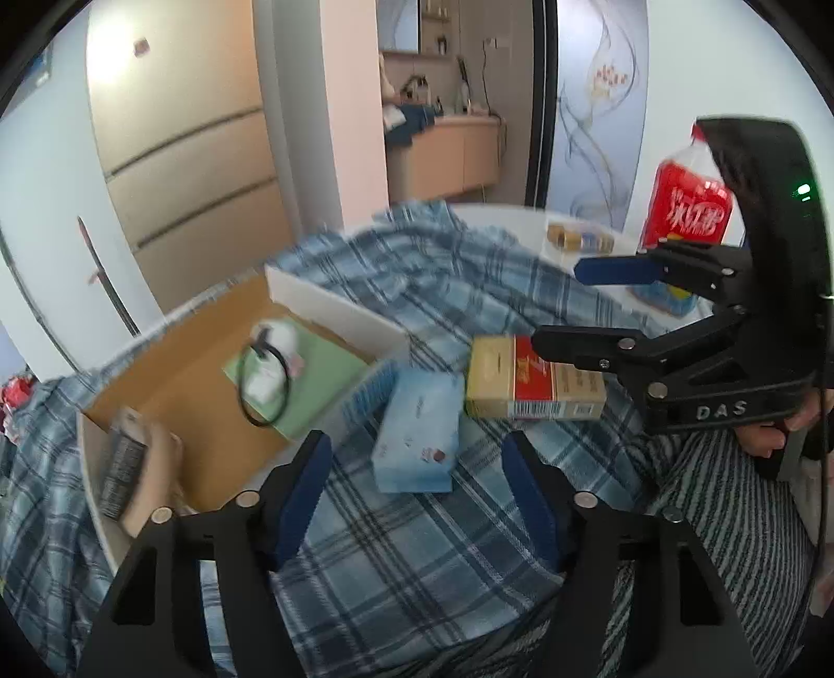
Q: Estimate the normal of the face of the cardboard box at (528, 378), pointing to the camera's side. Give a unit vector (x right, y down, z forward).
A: (-0.20, -0.73, -0.66)
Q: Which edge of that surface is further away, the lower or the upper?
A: The upper edge
